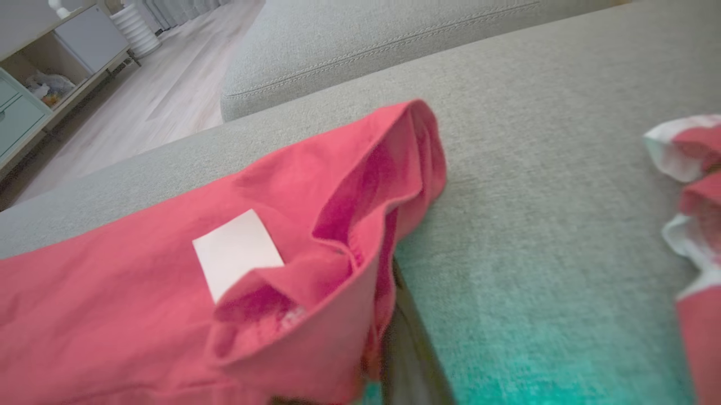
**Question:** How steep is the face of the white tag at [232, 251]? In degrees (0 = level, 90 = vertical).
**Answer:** 11 degrees

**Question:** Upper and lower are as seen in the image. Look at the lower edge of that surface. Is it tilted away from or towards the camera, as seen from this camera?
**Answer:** towards

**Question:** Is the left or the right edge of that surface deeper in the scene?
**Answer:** left

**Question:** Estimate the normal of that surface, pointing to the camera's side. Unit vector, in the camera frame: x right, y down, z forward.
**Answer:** x=-0.12, y=-0.58, z=-0.81

